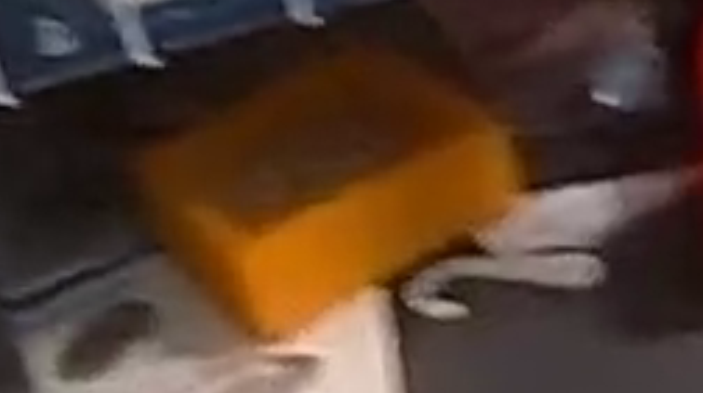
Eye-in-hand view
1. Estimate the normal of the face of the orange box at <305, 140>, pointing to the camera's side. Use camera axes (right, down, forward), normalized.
(-0.24, -0.84, -0.48)
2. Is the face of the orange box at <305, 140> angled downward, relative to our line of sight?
No
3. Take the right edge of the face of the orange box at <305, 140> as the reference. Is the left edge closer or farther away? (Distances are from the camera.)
Farther away
